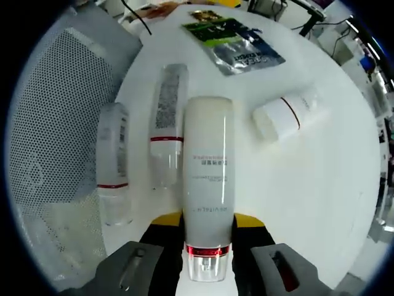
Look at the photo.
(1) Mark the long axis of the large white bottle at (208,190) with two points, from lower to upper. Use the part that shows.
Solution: (208,281) and (206,96)
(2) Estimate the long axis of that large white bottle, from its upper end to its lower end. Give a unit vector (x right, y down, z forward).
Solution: [0.01, 0.99, -0.13]
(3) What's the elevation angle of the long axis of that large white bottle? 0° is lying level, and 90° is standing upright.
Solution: 1°
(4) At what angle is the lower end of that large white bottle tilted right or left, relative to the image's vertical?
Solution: 0°
